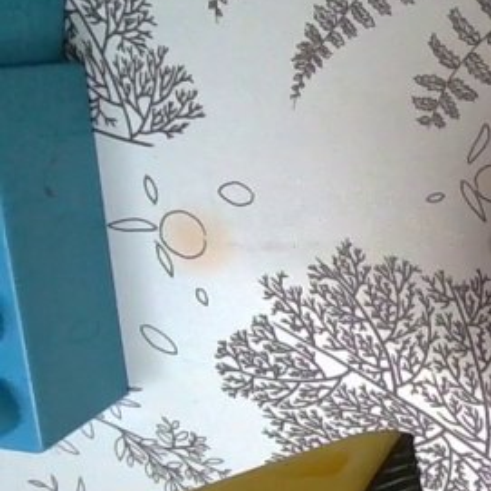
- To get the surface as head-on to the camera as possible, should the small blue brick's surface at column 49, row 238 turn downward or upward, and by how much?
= Turn it 7° upward
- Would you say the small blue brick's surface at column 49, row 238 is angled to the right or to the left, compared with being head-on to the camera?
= To the right
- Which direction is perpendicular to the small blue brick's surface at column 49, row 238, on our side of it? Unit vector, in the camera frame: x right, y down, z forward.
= (0.83, 0.09, -0.55)
